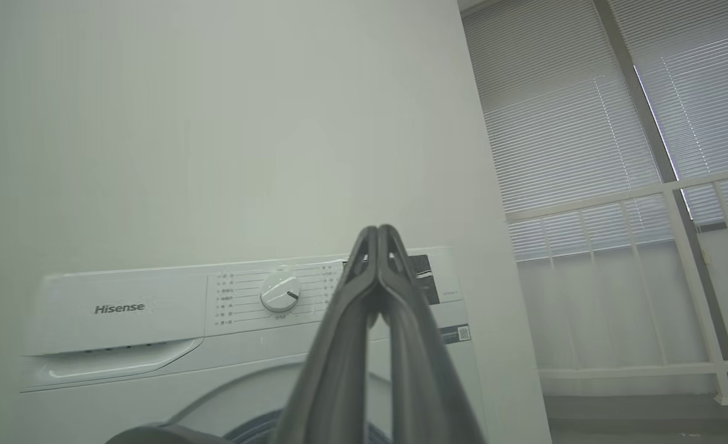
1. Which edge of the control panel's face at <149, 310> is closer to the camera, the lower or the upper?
The lower edge.
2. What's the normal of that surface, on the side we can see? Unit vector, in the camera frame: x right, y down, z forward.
(0.24, -0.37, -0.89)
